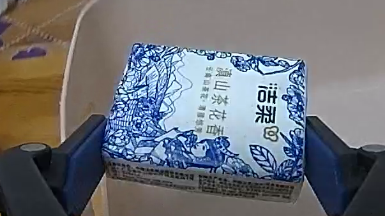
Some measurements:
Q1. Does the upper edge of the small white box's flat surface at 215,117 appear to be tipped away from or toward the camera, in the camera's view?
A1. Away.

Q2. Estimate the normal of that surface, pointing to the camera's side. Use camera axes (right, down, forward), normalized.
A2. x=-0.03, y=-0.49, z=-0.87

